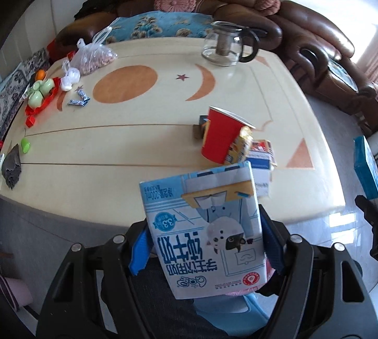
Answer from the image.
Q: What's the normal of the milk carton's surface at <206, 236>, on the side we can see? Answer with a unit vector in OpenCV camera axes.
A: [-0.09, -0.06, -0.99]
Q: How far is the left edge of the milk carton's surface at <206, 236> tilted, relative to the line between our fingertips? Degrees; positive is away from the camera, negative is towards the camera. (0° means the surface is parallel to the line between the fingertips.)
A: -1
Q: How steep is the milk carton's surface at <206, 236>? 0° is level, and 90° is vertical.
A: 21°
